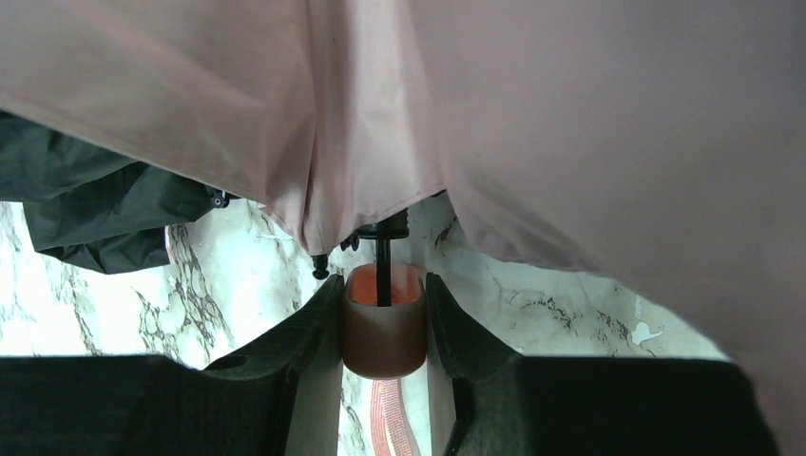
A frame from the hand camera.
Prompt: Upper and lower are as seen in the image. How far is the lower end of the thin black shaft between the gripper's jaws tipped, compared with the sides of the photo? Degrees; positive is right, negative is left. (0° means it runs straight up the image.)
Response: 2

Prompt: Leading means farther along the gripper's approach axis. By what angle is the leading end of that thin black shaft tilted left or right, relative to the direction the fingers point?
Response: 2° left

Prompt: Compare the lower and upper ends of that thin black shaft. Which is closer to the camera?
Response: lower

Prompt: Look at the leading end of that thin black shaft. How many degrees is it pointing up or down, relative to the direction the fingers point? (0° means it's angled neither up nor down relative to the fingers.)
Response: 18° up

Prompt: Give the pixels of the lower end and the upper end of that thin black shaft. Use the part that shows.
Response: x=384, y=306 and x=382, y=239

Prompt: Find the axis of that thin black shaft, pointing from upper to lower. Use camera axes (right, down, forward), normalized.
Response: x=0.04, y=0.92, z=-0.38

